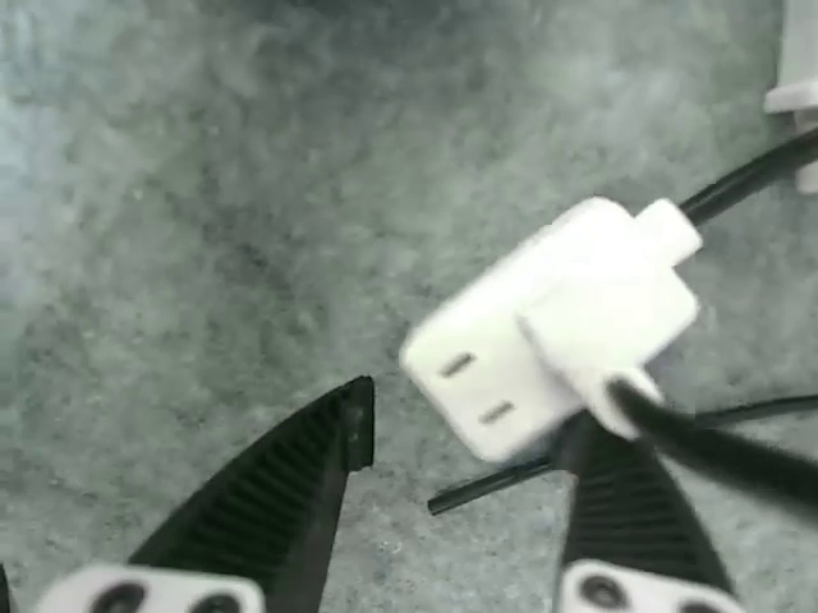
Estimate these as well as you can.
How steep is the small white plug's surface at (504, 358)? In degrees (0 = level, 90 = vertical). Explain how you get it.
Normal (right, down, forward): x=-0.11, y=0.36, z=-0.93
Up: x=-0.05, y=0.33, z=-0.94
Result: 4 degrees.
